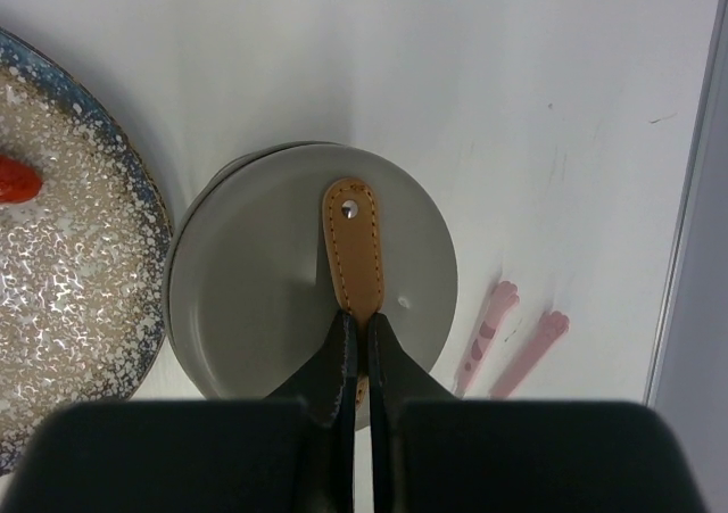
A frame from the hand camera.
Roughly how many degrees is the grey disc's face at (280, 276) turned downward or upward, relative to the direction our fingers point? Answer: Up by 40°.
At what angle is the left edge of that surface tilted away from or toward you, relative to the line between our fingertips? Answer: Toward by 17°.
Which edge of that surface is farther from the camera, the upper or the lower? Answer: Lower.
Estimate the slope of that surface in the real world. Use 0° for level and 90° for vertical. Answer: 4°.
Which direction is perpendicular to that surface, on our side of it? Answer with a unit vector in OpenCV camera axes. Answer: x=0.28, y=0.14, z=-0.95
